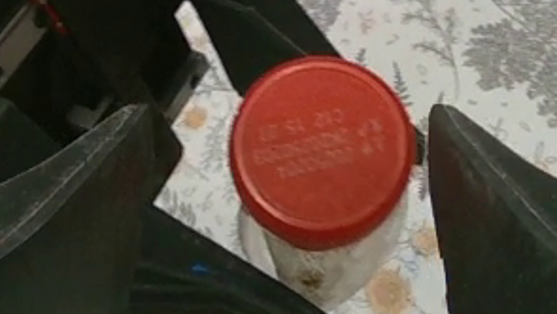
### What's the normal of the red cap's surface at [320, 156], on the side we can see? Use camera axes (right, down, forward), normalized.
x=-0.09, y=-0.22, z=-0.97

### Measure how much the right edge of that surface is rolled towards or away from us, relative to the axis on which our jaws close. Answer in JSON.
{"direction": "towards", "degrees": 4}

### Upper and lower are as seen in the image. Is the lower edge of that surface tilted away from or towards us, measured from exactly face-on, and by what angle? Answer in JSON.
{"direction": "towards", "degrees": 13}

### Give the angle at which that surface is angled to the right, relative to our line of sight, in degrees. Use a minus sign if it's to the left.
-2

